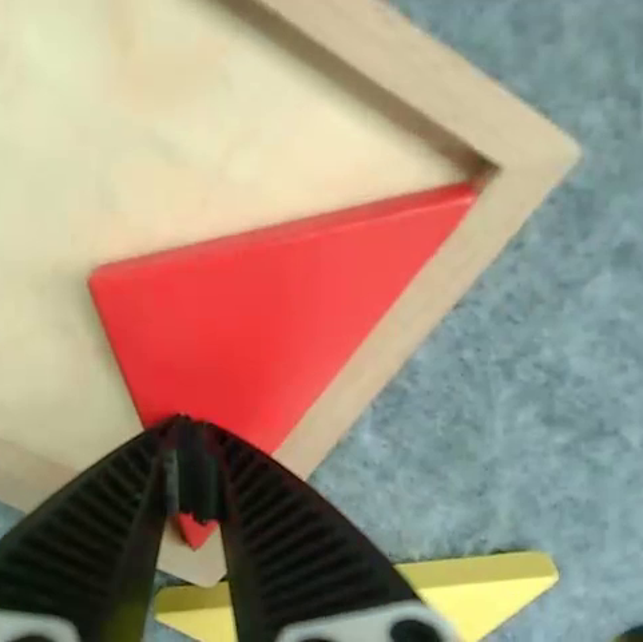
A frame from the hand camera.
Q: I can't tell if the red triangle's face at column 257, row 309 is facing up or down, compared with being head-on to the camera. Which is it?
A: Down.
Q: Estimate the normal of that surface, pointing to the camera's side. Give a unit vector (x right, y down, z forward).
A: [0.12, 0.44, -0.89]
